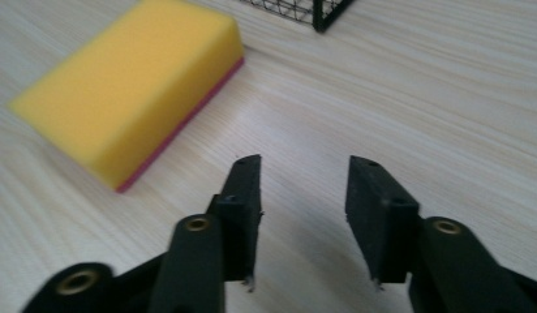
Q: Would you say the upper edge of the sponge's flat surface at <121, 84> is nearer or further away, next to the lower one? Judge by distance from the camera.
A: Further away
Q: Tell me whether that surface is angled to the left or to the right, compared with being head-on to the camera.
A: Left
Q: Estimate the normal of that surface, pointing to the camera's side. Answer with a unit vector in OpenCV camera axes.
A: x=-0.11, y=-0.47, z=-0.87
